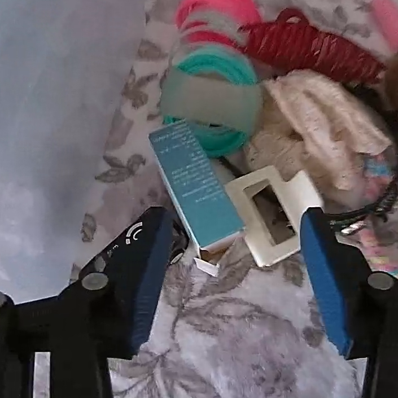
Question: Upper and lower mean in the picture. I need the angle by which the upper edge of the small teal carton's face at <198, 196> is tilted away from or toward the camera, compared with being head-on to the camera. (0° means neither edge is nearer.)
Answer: 25 degrees away from the camera

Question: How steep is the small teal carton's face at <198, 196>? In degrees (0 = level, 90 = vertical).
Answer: 5 degrees

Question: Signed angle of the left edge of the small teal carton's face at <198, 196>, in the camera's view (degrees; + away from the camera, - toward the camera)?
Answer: -1

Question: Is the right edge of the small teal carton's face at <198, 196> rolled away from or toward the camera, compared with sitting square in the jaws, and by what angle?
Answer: 5 degrees away from the camera

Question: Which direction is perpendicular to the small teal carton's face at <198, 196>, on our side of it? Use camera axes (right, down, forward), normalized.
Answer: (0.02, -0.41, -0.91)

